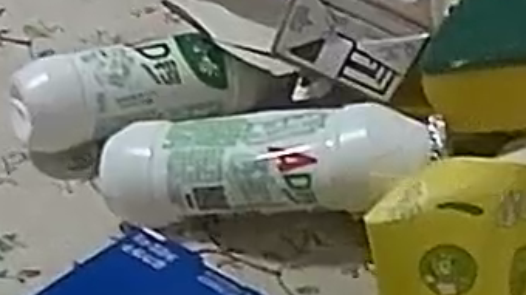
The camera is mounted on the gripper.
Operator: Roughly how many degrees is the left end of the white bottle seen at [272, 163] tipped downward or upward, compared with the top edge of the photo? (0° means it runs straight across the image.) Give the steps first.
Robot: Ends: left [98, 188]; right [447, 146]
Result: 7 degrees downward
